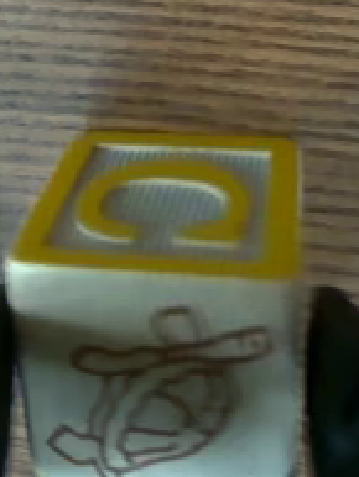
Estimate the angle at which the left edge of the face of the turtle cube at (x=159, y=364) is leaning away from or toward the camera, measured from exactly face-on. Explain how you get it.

Normal (right, down, forward): (-0.05, 0.56, -0.83)
Result: 5° away

